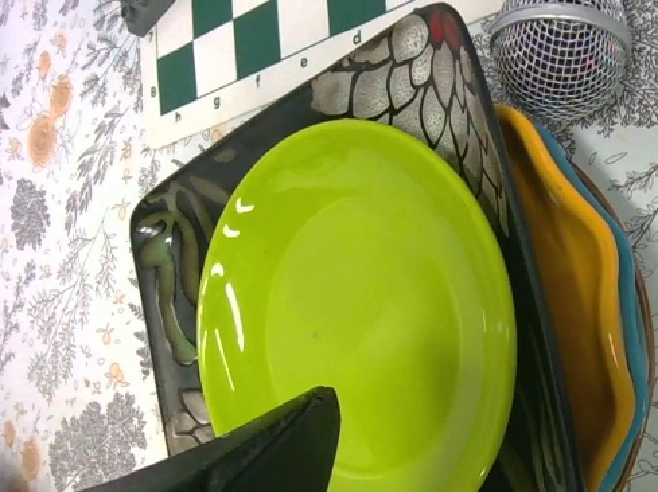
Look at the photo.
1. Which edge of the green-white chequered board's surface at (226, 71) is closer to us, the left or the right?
The right edge.
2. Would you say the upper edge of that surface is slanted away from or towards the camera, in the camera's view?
Away from the camera.
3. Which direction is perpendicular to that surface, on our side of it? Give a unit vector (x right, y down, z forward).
[-0.70, -0.10, -0.70]
